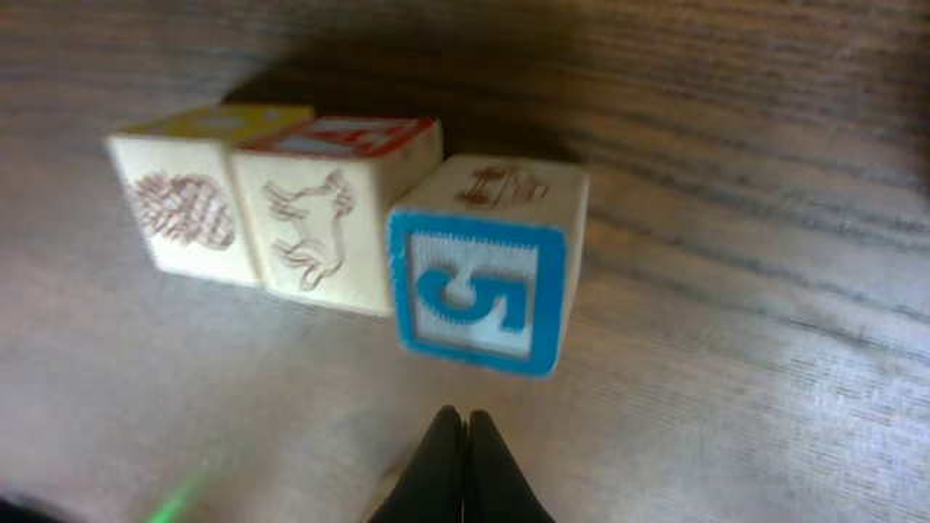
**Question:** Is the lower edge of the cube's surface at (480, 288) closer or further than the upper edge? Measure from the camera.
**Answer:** further

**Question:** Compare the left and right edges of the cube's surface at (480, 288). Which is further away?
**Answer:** left

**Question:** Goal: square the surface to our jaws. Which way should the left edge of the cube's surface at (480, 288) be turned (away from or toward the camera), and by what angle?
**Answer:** turn it toward the camera by 19°

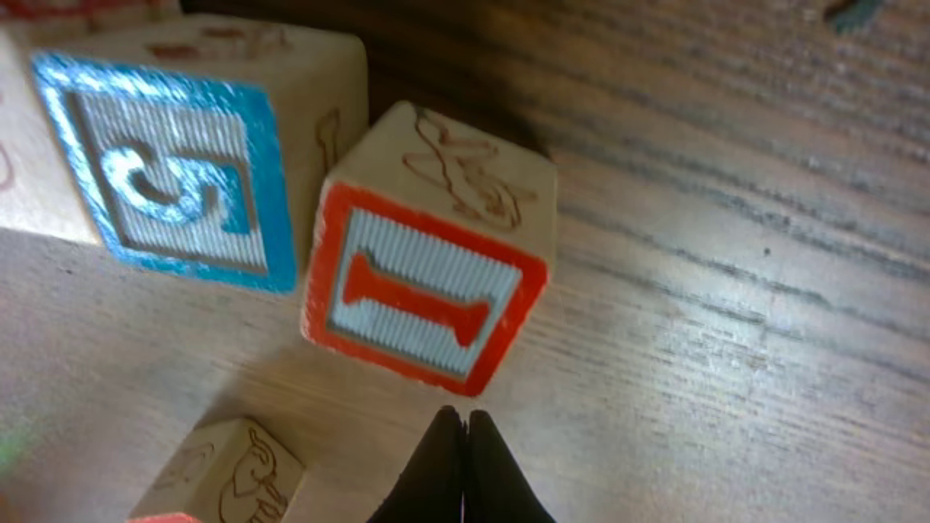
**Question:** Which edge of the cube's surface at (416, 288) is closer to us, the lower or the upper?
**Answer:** upper

